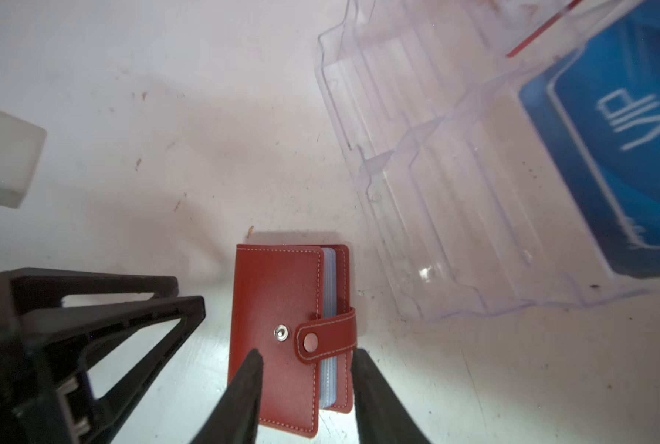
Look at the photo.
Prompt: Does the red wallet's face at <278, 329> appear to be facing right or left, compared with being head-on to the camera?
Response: left

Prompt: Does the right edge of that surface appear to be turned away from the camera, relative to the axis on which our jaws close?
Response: nope

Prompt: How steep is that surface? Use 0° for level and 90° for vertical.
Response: 10°

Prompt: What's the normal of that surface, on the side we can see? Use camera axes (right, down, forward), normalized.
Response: (-0.21, -0.16, -0.96)

